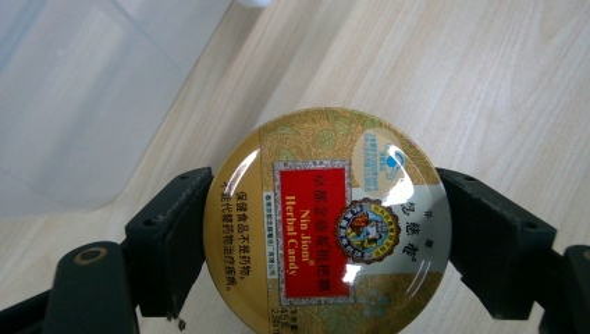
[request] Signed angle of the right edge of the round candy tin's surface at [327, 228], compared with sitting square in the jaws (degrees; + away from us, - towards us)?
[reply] -2
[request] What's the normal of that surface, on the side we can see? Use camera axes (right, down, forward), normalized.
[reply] (-0.03, -0.01, -1.00)
